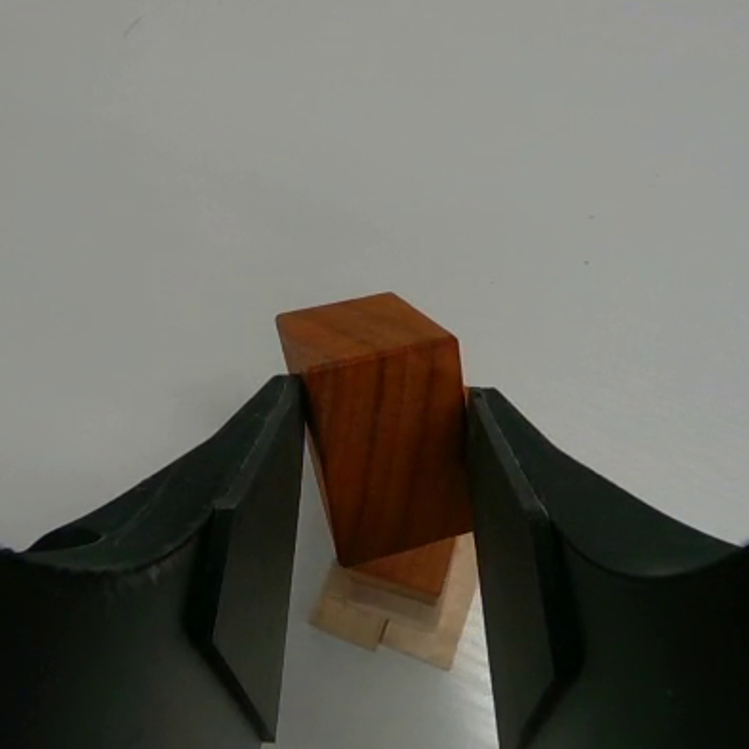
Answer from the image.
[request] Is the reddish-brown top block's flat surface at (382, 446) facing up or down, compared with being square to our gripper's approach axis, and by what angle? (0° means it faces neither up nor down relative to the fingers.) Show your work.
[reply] Normal (right, down, forward): (0.21, 0.30, -0.93)
Fingers: (0.01, -0.81, 0.58)
Result: Up by 37°.
